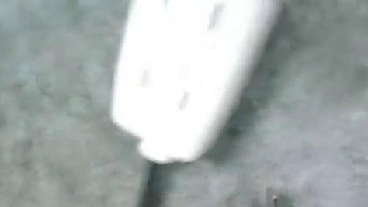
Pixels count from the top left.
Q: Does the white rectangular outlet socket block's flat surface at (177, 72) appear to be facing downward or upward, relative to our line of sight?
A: down
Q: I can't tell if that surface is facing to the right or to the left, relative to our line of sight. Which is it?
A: left
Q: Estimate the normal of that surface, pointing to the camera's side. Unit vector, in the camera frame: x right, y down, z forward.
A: x=-0.40, y=0.25, z=-0.88
